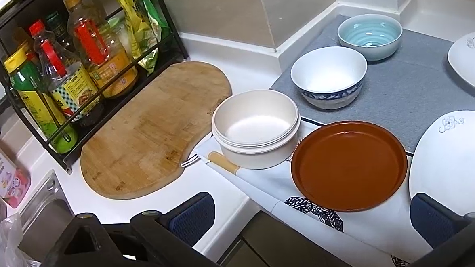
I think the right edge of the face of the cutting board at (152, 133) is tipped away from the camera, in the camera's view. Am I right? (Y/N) N
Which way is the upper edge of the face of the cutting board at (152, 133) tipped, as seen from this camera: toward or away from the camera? away from the camera
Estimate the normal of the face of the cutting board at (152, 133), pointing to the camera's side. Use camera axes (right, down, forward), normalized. (-0.34, -0.65, -0.68)
